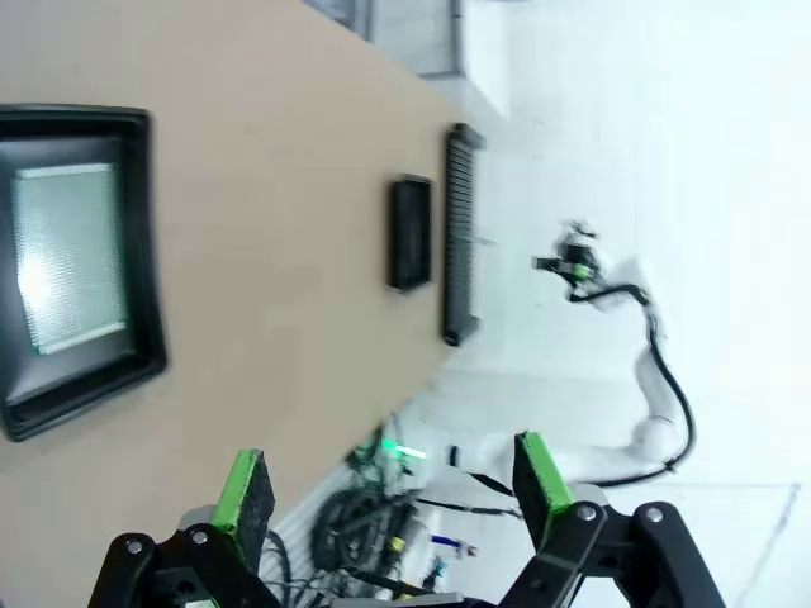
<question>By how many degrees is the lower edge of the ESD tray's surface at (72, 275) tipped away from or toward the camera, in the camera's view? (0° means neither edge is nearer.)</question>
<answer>2 deg away from the camera</answer>
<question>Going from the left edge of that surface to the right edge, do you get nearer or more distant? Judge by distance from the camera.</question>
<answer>More distant</answer>
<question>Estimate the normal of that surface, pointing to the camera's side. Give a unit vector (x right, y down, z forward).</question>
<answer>x=0.92, y=0.07, z=-0.38</answer>
